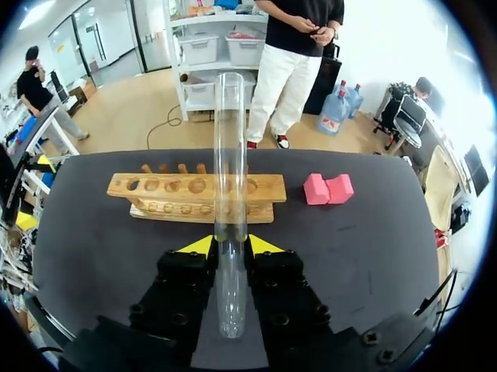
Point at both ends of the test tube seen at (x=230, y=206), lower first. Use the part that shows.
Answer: (x=234, y=338) and (x=229, y=72)
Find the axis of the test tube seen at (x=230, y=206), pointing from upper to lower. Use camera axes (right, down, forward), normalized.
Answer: (0.04, 0.99, -0.16)
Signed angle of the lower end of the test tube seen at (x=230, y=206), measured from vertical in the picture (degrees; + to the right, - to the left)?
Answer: 1
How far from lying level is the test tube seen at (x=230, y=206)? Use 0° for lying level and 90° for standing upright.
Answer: 20°
